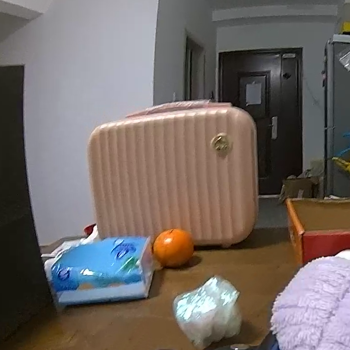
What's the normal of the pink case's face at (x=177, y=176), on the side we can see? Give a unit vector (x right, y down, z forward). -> x=-0.30, y=0.12, z=-0.95
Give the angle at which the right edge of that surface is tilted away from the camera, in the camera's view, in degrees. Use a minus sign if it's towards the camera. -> -17
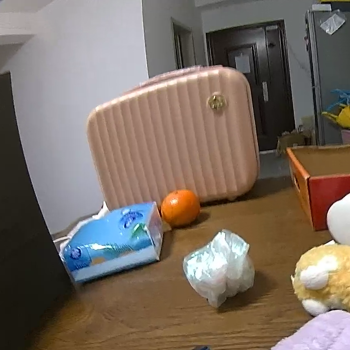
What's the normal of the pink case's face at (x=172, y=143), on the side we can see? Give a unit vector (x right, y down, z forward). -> x=-0.28, y=0.25, z=-0.93
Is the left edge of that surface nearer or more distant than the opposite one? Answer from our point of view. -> more distant
